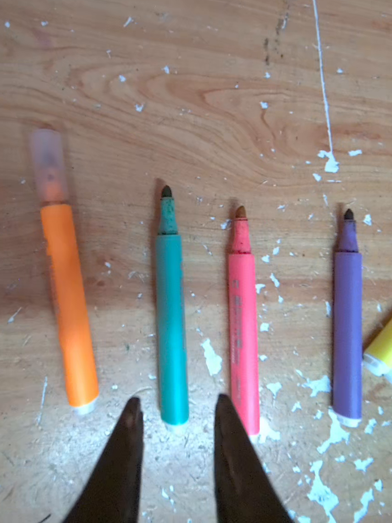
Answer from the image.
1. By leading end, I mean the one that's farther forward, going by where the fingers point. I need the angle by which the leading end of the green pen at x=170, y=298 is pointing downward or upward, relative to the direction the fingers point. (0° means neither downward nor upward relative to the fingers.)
61° up.
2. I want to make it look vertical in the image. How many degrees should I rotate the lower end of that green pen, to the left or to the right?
Turn it 2° left.
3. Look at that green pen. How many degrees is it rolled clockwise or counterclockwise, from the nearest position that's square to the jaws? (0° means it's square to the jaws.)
2° CCW.
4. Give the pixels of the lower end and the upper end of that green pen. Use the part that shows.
x=174, y=426 and x=167, y=185
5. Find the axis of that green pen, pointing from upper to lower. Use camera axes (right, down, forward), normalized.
x=0.03, y=1.00, z=0.03
